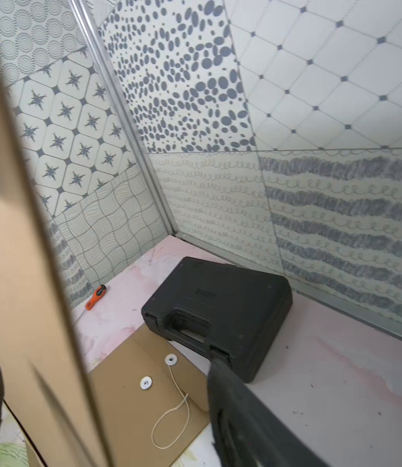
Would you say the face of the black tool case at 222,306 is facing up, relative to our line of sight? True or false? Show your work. Normal (right, down, forward): x=-0.29, y=-0.80, z=-0.53
Result: True.
